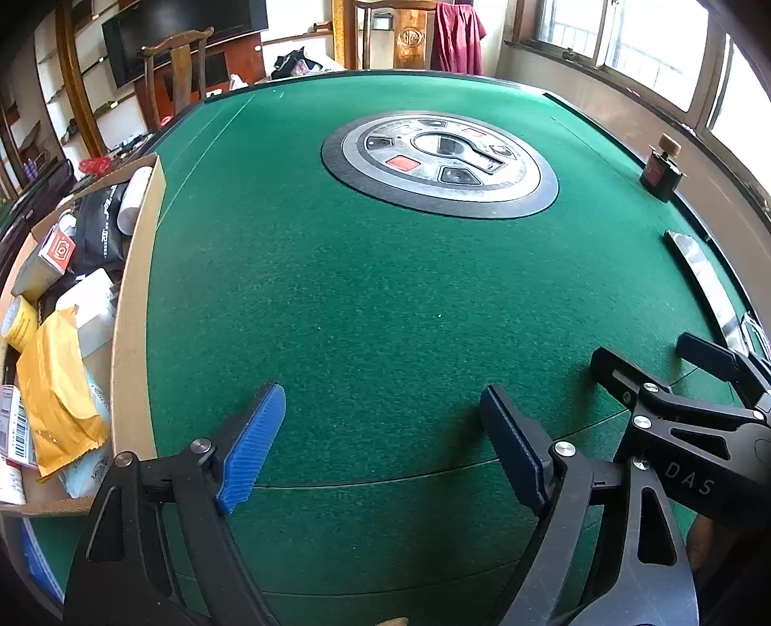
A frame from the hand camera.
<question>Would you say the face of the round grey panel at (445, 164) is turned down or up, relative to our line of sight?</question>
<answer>up</answer>
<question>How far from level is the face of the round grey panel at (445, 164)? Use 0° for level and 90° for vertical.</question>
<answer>0°</answer>
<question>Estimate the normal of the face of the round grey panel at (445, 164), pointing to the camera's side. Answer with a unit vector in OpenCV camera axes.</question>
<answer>x=0.02, y=-0.54, z=-0.84</answer>
